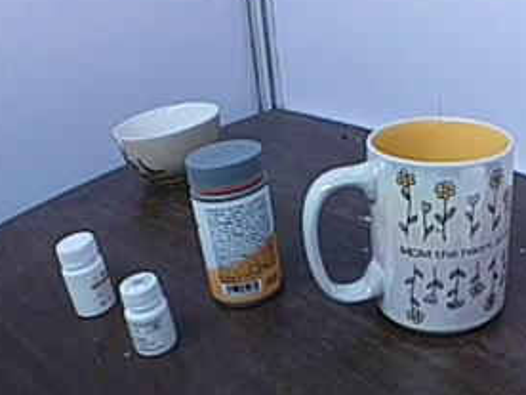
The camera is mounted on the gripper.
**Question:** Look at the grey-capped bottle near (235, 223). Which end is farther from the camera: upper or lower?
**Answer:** The lower end

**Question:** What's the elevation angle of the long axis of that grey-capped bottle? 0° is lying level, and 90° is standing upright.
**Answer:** 88 deg

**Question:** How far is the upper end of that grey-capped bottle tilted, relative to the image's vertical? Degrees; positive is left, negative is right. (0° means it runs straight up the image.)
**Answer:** 10

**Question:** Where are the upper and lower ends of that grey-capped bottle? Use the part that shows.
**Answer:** (221, 141) and (250, 306)

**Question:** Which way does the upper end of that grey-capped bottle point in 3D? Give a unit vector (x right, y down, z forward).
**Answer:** x=-0.15, y=-0.92, z=-0.36

